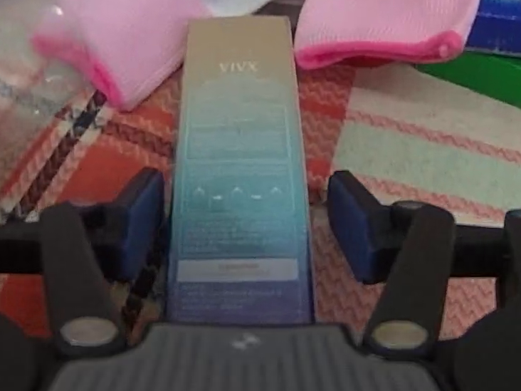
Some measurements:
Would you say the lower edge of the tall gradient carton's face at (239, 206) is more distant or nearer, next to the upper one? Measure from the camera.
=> nearer
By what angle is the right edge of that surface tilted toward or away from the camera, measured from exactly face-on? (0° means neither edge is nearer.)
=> toward the camera by 3°
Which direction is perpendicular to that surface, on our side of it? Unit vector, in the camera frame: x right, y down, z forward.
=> [-0.01, -0.50, -0.86]
